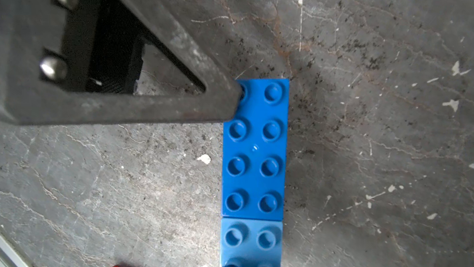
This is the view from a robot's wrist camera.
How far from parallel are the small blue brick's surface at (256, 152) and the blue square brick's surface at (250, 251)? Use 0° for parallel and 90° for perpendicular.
2 degrees.

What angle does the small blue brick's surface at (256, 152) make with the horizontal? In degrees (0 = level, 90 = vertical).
4 degrees.

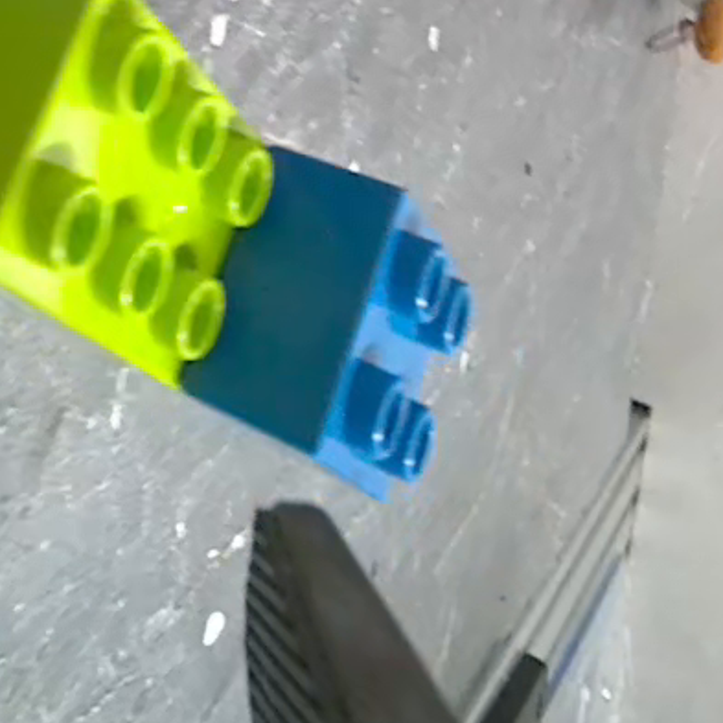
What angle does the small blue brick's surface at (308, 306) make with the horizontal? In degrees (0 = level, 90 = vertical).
86 degrees.

